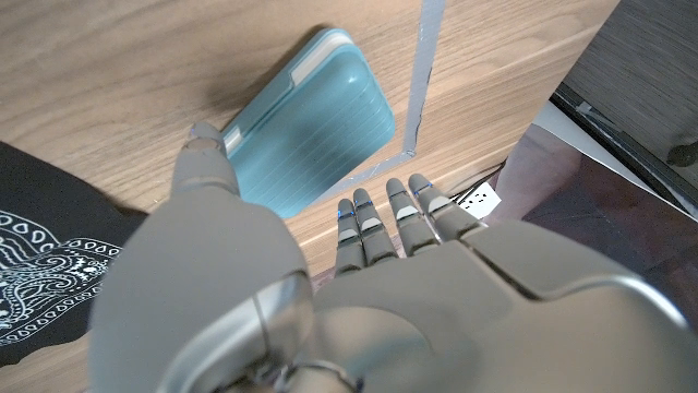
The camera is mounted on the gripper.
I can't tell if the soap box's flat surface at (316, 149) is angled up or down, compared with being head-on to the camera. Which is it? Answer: Down
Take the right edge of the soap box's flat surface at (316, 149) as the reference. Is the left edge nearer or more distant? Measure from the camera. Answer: Nearer
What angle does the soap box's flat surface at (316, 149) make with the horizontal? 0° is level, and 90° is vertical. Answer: 4°
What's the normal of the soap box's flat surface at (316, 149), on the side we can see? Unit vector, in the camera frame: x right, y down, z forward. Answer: x=0.37, y=0.77, z=-0.52
